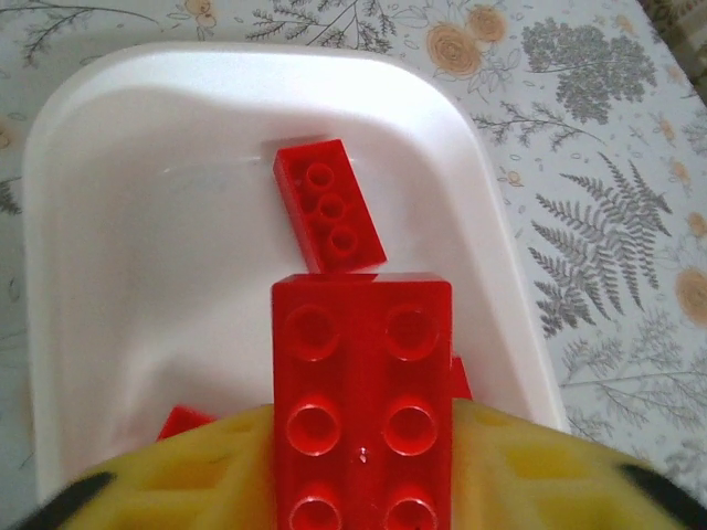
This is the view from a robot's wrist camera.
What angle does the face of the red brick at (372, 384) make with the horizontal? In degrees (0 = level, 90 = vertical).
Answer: 26 deg
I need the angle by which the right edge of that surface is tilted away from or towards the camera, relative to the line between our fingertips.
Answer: 0 deg
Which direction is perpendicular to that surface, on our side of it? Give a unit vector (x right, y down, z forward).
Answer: (-0.02, 0.03, -1.00)
